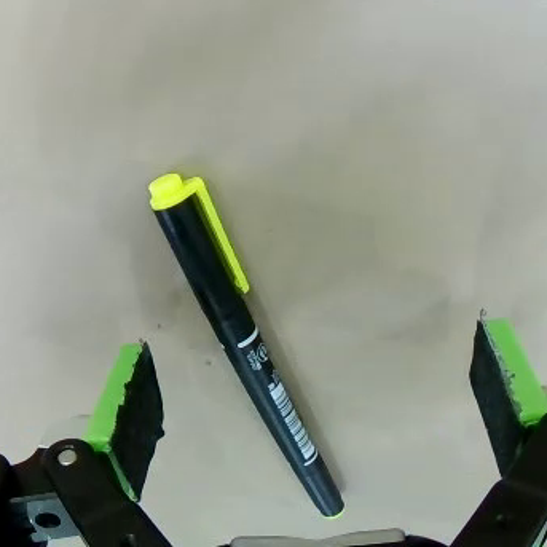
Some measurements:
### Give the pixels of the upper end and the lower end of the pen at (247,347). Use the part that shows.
(167,174) and (332,518)

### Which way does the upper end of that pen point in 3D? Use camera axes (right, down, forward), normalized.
x=-0.34, y=-0.82, z=-0.46

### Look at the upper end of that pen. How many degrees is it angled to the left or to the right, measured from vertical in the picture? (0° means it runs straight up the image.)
26 deg left

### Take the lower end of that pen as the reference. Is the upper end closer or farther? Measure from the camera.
Closer

